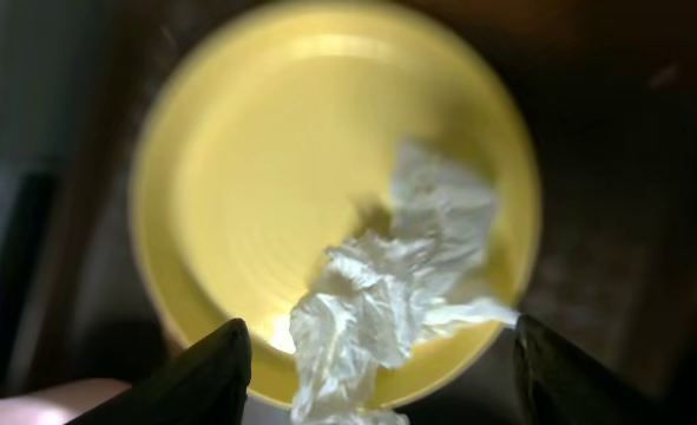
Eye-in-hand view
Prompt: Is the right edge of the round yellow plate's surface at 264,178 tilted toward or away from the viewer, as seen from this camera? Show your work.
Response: Normal (right, down, forward): [-0.15, 0.08, -0.99]
Result: Toward.

